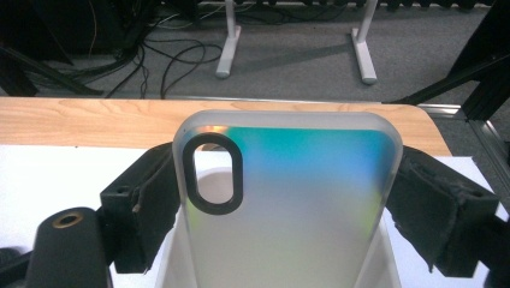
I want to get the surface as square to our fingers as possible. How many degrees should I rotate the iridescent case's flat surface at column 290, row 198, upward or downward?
Turn it 8° upward.
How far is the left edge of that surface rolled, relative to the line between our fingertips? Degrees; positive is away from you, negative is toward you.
0
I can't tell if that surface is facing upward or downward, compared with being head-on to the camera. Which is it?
Downward.
